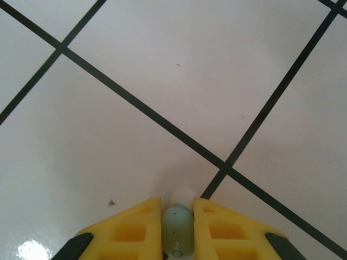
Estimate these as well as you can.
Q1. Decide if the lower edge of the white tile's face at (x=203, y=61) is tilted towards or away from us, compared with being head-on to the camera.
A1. towards us

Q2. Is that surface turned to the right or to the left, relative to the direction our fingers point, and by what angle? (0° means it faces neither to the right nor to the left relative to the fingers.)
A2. to the right by 1 degree

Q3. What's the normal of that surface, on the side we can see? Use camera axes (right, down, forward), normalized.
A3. [0.00, -0.13, -0.99]

